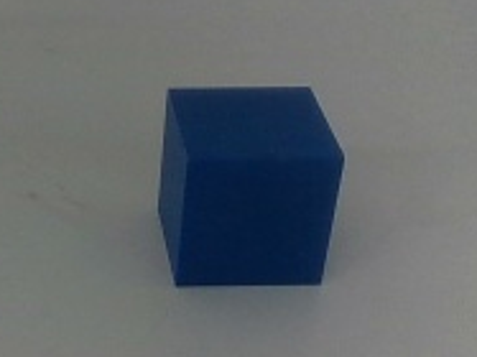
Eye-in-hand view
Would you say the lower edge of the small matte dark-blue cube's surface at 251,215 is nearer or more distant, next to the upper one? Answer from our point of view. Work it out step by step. Normal (right, down, forward): (0.14, 0.52, -0.84)
Result: More distant.
